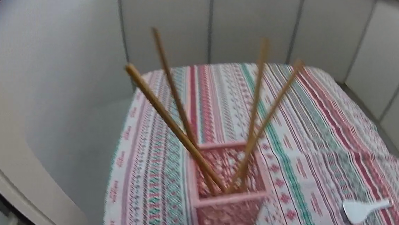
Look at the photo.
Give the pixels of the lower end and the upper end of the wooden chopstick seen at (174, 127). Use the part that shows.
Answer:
(224, 190) and (126, 64)
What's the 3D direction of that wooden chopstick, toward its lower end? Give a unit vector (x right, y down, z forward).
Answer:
x=0.55, y=0.80, z=0.25
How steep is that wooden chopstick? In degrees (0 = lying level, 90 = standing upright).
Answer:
55 degrees.
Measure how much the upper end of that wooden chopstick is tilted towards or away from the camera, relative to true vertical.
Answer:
Away by 23 degrees.
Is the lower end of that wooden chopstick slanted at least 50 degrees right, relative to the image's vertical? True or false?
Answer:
False.
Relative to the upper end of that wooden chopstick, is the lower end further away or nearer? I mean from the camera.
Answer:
Further away.
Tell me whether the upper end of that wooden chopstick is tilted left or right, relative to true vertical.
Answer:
Left.
